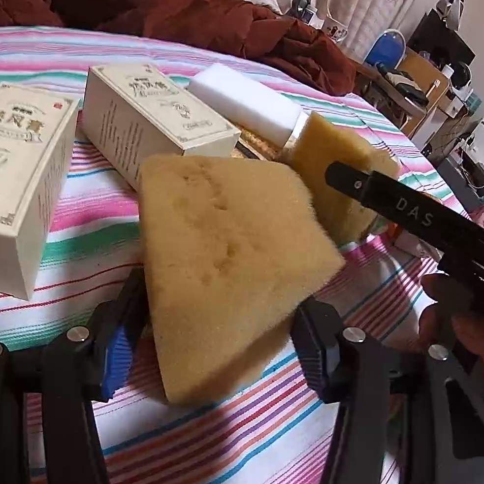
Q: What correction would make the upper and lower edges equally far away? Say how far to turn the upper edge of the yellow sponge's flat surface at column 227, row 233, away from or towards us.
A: Turn it 40 degrees towards us
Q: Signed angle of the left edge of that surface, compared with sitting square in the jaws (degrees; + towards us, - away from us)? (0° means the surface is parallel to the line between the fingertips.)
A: 5
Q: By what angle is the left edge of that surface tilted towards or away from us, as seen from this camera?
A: 10 degrees towards
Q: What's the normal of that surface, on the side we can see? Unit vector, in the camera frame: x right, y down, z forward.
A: (0.18, -0.61, -0.77)
